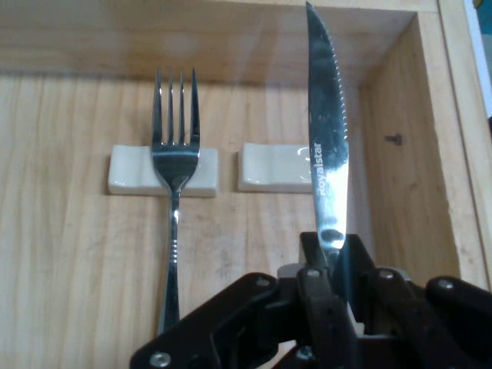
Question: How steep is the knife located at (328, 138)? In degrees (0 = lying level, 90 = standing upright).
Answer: 7°

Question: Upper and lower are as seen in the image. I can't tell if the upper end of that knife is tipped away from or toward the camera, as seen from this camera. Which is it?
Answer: away from the camera

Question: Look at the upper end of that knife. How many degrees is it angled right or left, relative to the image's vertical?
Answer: 4° left

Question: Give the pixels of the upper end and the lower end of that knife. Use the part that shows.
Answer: (319, 1) and (337, 269)

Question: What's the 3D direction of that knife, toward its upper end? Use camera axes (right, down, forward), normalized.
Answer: (-0.03, -0.97, 0.23)

